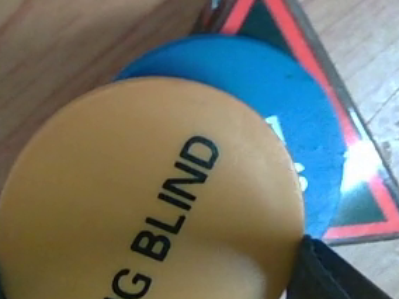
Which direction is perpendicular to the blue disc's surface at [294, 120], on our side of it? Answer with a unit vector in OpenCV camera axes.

x=0.23, y=0.24, z=-0.94

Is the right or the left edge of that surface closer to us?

left

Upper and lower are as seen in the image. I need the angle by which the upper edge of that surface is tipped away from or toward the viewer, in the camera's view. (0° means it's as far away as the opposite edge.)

toward by 12°

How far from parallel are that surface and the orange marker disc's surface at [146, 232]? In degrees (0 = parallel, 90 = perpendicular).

2°

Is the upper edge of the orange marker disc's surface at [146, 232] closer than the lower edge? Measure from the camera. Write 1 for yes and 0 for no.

1

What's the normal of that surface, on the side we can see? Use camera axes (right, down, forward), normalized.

x=0.21, y=0.26, z=-0.94

